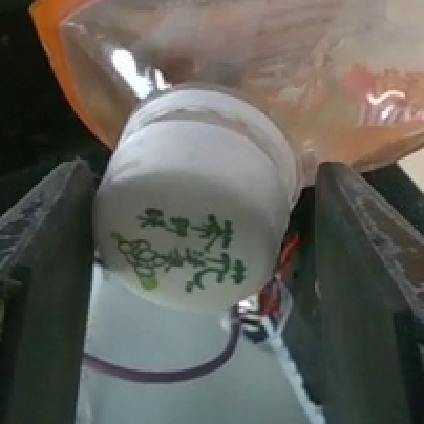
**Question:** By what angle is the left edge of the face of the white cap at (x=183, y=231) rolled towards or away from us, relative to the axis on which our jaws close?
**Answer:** 9 deg away from us

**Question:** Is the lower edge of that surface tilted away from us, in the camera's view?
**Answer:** Yes

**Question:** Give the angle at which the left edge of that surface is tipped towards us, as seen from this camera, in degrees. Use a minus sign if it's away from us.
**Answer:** -13

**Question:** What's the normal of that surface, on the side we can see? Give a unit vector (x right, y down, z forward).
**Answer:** x=-0.18, y=0.42, z=-0.89

